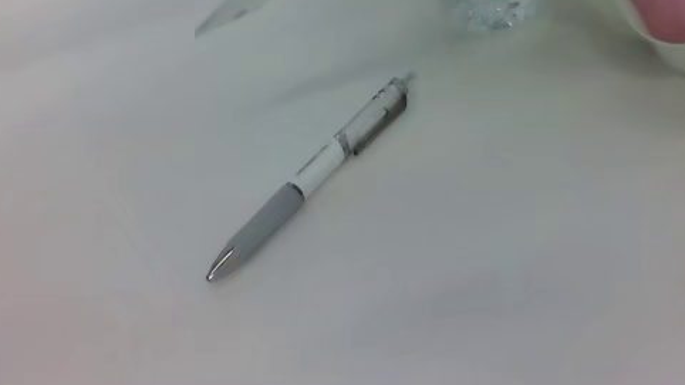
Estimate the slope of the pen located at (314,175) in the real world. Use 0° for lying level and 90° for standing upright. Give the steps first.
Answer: Ends: right (417,77); left (206,278)
Axis, left to right (right, down, forward): [0.64, -0.63, 0.44]
Up: [-0.18, -0.67, -0.72]
Result: 0°
